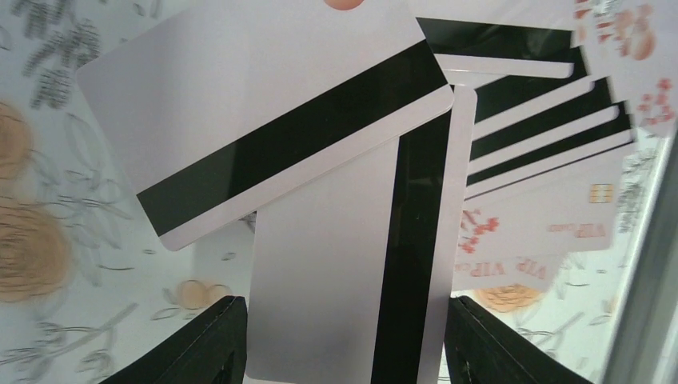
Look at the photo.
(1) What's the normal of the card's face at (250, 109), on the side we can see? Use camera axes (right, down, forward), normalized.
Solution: (-0.02, 0.08, -1.00)
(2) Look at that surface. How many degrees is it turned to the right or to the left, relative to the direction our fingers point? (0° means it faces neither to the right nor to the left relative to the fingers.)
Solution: 0°.
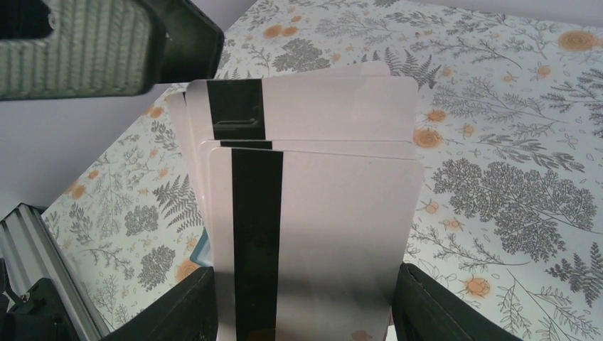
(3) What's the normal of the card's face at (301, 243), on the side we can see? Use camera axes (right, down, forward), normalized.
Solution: (0.01, 0.34, -0.94)
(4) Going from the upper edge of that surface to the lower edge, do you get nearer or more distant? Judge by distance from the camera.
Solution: More distant.
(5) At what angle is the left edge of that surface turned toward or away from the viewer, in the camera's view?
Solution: 1° toward.
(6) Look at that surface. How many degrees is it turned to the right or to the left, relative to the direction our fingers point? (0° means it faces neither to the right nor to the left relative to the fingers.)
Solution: 2° right.
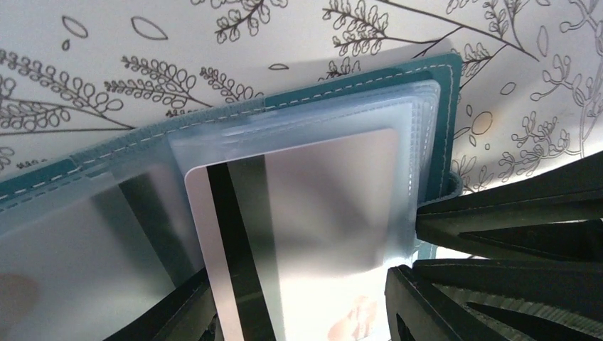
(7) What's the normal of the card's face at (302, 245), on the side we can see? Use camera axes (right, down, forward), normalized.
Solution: (0.37, 0.38, -0.85)
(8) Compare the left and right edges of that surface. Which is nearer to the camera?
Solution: Left.
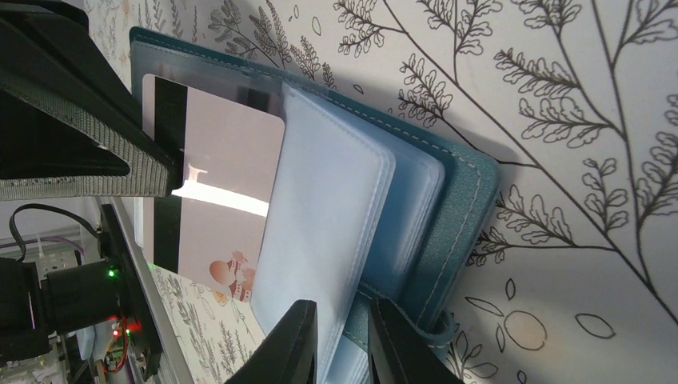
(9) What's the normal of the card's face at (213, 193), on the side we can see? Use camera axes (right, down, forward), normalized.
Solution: (-0.27, 0.35, -0.90)
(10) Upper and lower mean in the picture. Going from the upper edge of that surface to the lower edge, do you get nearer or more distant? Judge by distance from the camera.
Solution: More distant.
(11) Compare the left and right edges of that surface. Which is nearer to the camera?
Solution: Right.
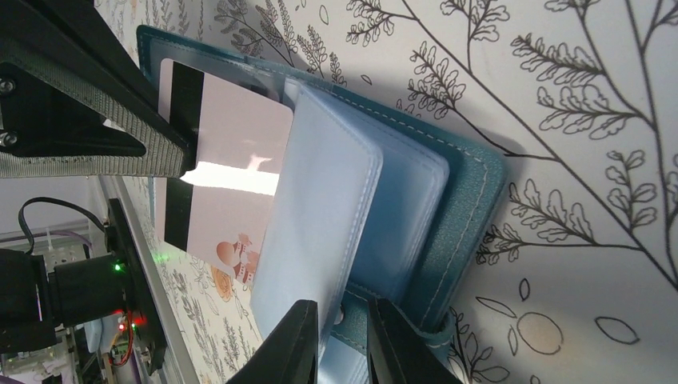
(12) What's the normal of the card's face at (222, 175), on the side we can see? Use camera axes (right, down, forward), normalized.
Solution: (-0.46, 0.28, -0.84)
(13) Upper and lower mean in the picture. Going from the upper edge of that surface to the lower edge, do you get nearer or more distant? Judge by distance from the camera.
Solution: More distant.
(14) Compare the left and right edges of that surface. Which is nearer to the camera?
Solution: Right.
